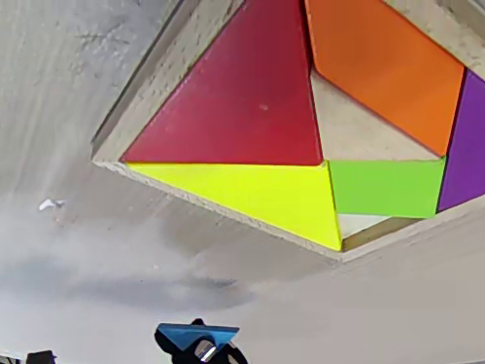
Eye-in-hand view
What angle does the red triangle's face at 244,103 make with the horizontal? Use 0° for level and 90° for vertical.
1°
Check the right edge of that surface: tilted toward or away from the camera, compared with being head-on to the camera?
toward
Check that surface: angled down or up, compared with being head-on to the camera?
down
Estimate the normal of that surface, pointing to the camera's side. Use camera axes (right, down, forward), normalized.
x=-0.15, y=0.85, z=-0.50
